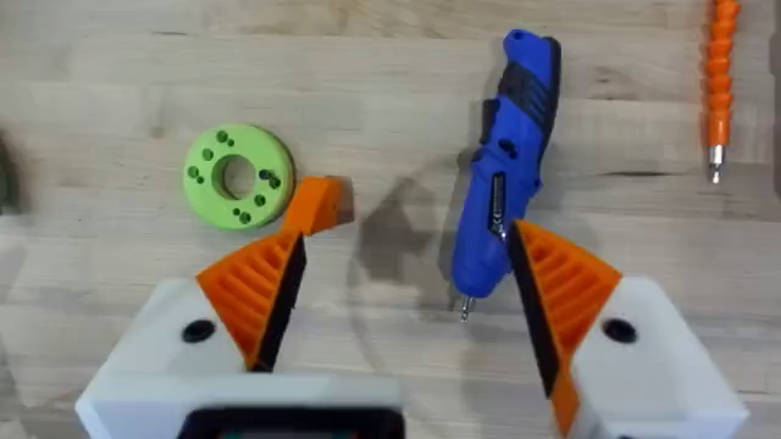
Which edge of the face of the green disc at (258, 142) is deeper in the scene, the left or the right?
the left edge
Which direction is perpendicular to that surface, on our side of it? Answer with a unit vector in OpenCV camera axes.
x=-0.09, y=0.06, z=-0.99
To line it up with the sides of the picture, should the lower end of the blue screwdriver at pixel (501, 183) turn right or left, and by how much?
turn it 17° right
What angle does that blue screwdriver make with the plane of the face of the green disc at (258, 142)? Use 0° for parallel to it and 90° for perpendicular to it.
3°
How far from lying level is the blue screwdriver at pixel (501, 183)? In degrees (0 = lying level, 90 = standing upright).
3°
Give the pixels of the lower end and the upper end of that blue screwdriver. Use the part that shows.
(459, 320) and (546, 34)
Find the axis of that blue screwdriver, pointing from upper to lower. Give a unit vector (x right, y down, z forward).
x=-0.29, y=0.96, z=0.03
